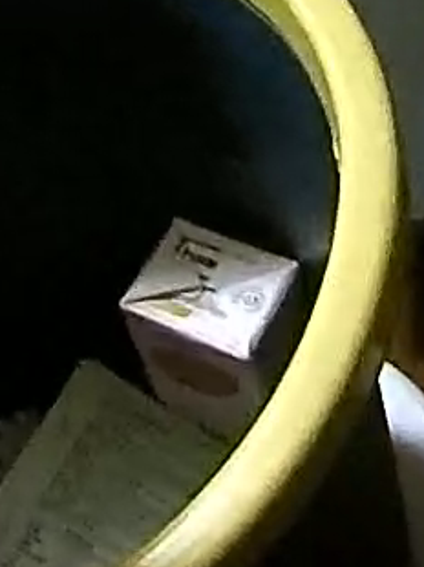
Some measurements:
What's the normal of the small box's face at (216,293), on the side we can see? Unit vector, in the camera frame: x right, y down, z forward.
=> (-0.23, -0.42, -0.88)
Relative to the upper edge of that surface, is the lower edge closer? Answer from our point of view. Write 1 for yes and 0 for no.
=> 1
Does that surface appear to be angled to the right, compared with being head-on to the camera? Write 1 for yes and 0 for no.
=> 0
